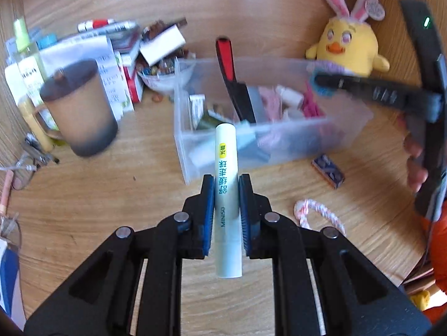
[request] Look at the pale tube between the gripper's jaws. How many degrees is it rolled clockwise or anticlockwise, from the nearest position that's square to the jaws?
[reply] 3° anticlockwise
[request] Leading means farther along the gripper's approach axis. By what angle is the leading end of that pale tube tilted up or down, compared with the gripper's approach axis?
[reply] 48° up
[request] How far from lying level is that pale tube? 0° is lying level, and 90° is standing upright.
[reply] 19°
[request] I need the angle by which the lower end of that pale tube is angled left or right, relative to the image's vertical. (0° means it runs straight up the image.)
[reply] 2° right
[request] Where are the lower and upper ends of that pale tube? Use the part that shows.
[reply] <230, 277> and <224, 123>
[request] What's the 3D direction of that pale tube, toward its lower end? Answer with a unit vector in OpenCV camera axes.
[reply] x=0.03, y=0.96, z=-0.27
